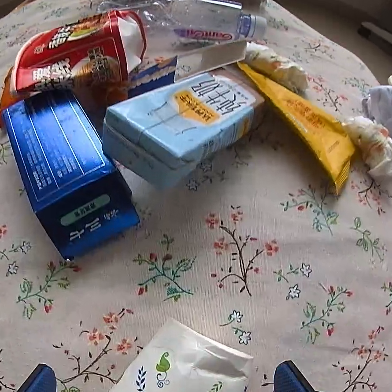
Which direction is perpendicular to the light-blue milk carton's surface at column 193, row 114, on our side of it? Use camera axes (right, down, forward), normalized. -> (0.42, -0.47, -0.78)
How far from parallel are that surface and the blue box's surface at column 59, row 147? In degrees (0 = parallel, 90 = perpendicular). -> 18°
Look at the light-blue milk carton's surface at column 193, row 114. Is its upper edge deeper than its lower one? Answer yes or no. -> yes
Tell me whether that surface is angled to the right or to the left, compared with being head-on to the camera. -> right
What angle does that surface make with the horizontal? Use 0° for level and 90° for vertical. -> 20°
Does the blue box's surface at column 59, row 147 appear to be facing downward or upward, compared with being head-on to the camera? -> up
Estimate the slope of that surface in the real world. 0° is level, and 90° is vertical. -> 3°
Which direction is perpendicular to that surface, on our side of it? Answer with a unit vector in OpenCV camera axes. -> (0.13, -0.44, -0.89)
